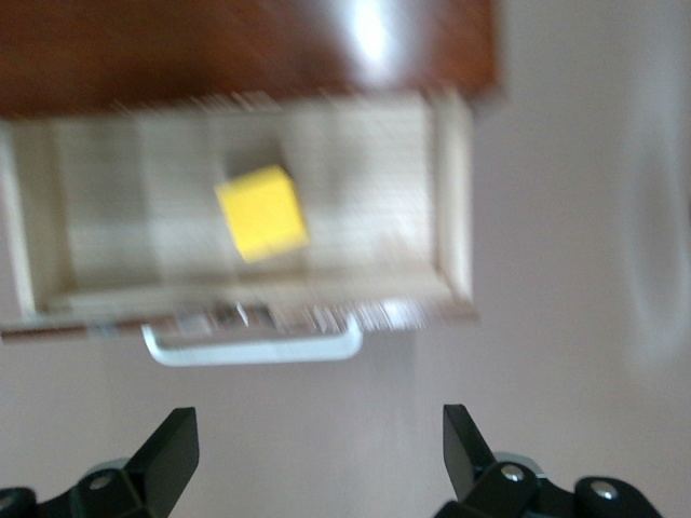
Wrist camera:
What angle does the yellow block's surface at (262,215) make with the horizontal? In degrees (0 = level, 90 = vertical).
6°
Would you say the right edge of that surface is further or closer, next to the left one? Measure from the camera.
Closer
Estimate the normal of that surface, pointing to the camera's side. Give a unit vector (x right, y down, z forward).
(-0.07, 0.07, -0.99)
